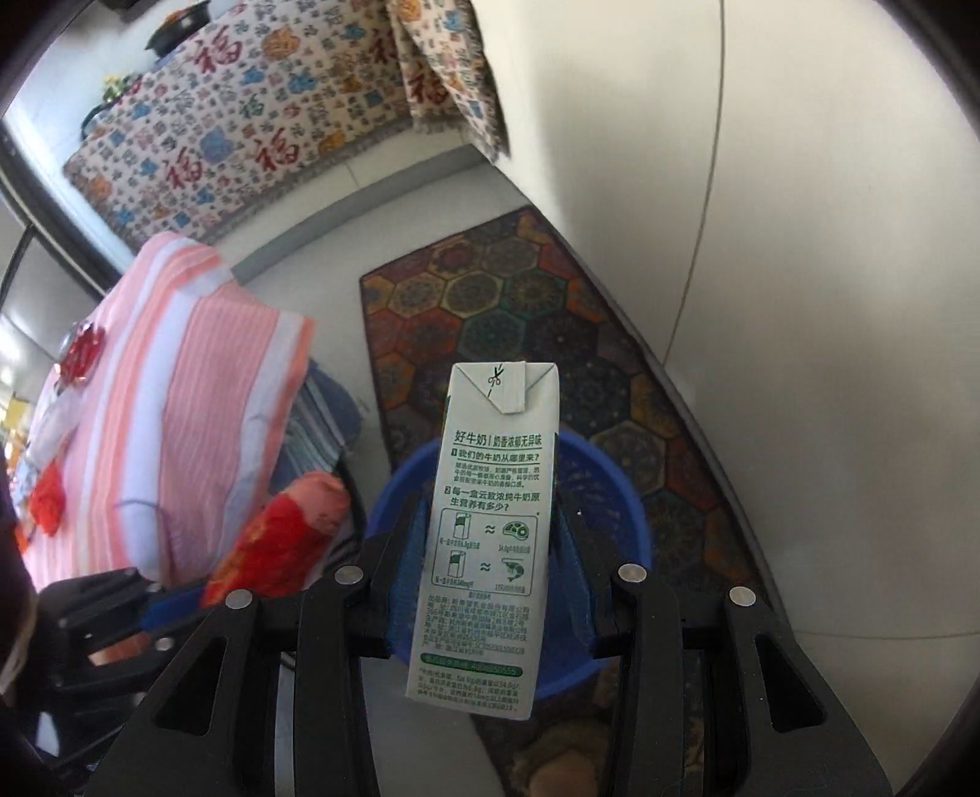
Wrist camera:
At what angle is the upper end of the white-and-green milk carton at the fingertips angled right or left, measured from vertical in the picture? 4° right
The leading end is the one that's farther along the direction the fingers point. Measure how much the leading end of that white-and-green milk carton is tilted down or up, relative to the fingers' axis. 50° up
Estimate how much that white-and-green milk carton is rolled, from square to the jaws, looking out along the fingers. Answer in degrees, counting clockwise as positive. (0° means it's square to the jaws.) 6
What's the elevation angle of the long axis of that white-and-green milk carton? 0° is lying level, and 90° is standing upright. 1°
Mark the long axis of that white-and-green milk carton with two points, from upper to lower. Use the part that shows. (503, 359) and (475, 717)
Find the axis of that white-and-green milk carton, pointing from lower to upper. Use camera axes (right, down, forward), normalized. x=0.07, y=-0.89, z=0.45
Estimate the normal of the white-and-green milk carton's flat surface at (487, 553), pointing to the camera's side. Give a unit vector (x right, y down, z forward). x=-0.11, y=-0.45, z=-0.89
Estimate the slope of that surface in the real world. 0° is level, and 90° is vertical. 5°
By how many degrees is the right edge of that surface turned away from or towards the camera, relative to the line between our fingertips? 7° towards
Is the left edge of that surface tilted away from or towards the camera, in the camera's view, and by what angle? 7° away
